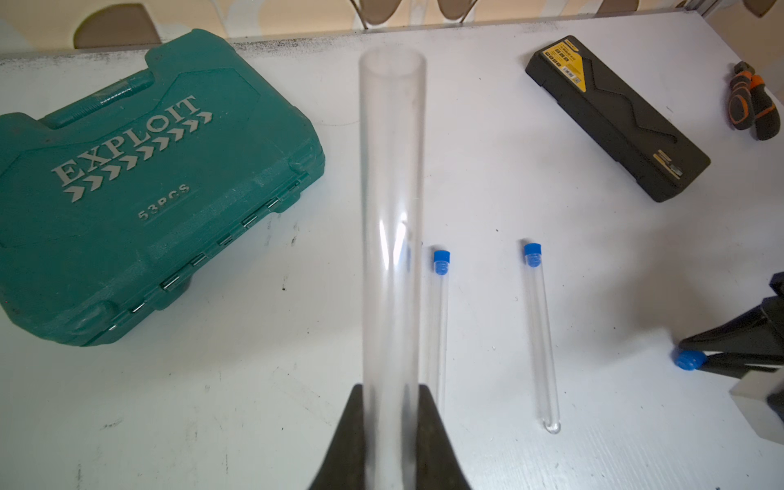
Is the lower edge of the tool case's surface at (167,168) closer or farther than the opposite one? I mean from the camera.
Closer.

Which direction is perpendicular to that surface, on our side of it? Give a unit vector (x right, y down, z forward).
x=0.12, y=-0.37, z=-0.92

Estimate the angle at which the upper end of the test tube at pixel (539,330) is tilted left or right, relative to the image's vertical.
Left by 6°.

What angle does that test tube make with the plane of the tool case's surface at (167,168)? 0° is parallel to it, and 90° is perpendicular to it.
1°.

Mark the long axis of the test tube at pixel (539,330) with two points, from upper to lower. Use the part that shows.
(530,243) and (551,433)

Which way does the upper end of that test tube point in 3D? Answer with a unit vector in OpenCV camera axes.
x=0.08, y=-0.93, z=0.37

